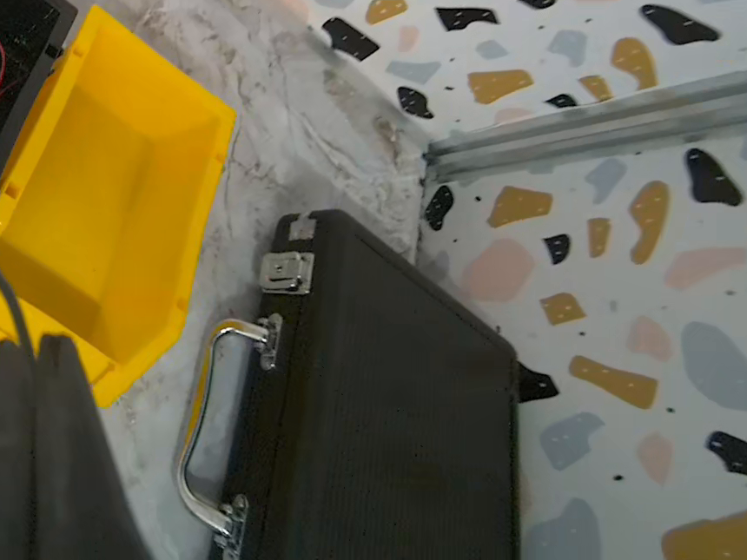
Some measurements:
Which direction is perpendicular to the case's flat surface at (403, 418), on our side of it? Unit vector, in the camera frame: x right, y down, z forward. [0.81, -0.13, -0.57]
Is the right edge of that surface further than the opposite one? yes
